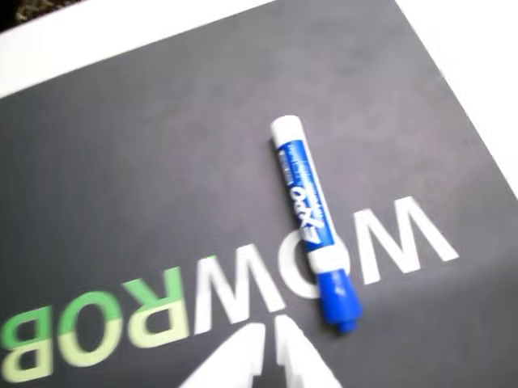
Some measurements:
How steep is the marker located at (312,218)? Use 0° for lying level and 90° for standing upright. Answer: 3°
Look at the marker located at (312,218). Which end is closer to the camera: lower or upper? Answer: the lower end
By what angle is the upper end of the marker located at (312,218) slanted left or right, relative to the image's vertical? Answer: left by 17°
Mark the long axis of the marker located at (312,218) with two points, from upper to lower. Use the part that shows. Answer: (281,117) and (348,331)
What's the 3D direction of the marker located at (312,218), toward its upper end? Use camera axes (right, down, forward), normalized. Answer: [-0.23, -0.91, 0.33]
